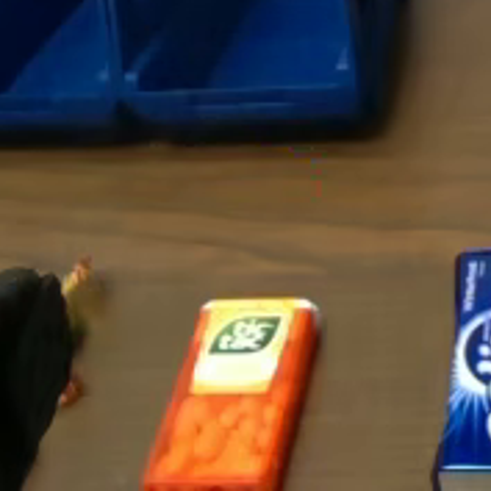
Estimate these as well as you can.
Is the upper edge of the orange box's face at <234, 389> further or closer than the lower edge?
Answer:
further
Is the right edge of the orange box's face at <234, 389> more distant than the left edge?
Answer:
no
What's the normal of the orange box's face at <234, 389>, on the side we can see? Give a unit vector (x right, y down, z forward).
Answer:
x=-0.25, y=-0.68, z=-0.69
